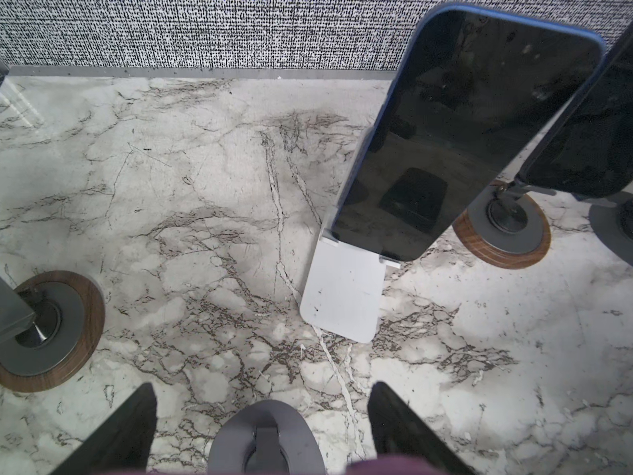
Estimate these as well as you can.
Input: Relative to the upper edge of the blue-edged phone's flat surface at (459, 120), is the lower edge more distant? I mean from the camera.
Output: yes
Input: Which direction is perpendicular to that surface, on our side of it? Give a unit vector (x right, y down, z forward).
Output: x=-0.20, y=0.75, z=-0.63
